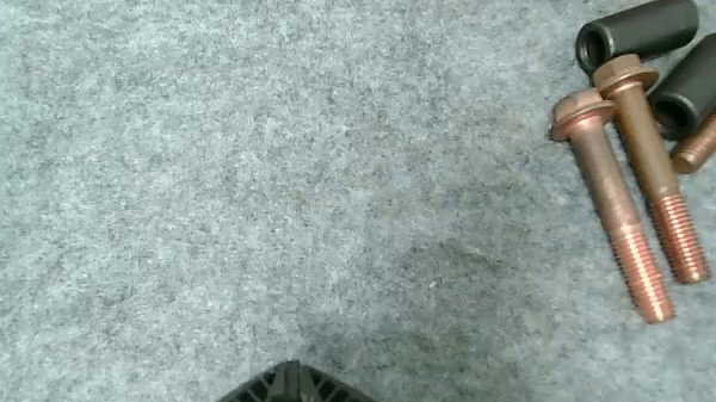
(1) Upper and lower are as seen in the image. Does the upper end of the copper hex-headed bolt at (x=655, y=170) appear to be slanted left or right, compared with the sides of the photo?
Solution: left
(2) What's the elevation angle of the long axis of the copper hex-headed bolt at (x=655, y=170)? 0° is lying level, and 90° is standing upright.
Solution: 7°
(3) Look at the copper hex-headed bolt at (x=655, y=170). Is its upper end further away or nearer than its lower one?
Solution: further away
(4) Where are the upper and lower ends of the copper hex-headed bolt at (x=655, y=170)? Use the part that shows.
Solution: (x=615, y=58) and (x=694, y=282)
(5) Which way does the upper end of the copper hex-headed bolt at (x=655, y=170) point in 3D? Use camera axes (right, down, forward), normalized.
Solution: (-0.23, -0.92, 0.31)
